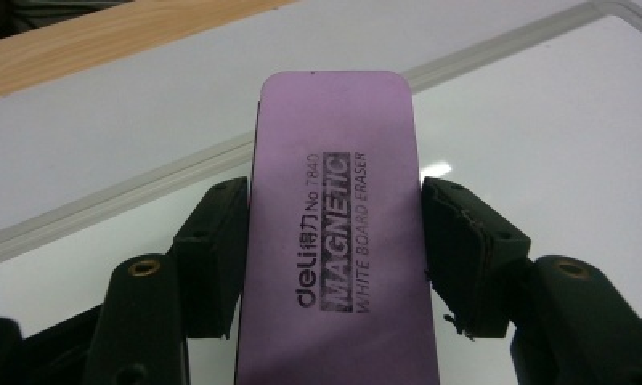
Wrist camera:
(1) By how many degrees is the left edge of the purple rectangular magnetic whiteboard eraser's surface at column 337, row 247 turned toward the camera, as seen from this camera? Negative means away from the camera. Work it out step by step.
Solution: Normal (right, down, forward): x=0.01, y=-0.39, z=-0.92
Result: 3
